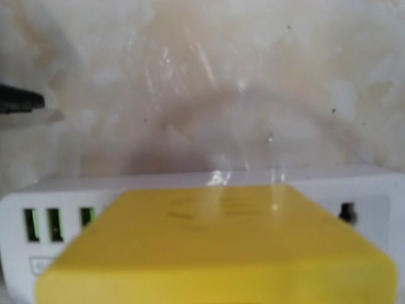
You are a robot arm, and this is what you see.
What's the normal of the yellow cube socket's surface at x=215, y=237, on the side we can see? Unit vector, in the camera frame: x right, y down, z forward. x=-0.03, y=-1.00, z=-0.09
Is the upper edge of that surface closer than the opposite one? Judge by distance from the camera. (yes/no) No
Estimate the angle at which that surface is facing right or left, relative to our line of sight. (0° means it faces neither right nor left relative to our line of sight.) Left by 4 degrees
